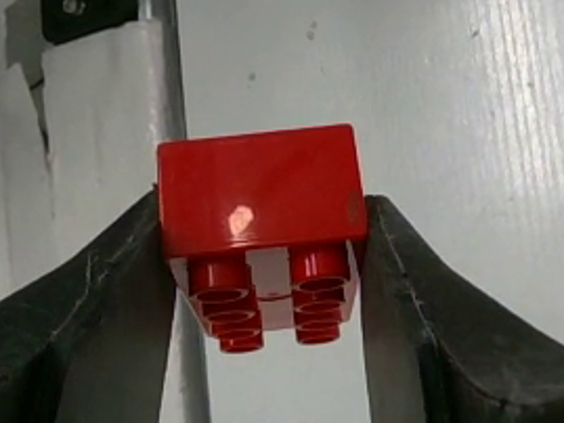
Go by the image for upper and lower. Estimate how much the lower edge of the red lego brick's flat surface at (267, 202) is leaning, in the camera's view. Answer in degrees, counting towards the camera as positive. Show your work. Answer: Normal (right, down, forward): x=-0.04, y=-0.28, z=-0.96
Result: 17
